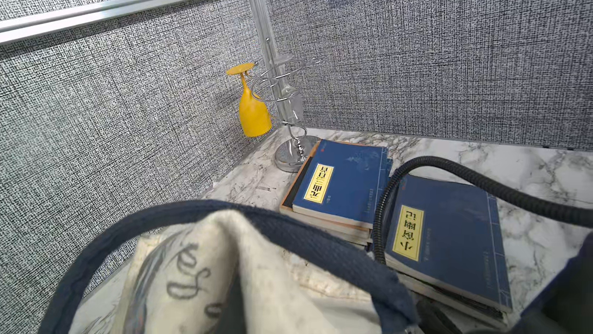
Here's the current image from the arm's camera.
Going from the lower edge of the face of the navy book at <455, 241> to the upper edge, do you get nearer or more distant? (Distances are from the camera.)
more distant
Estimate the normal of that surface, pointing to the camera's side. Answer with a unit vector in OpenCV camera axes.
[-0.15, -0.77, -0.63]
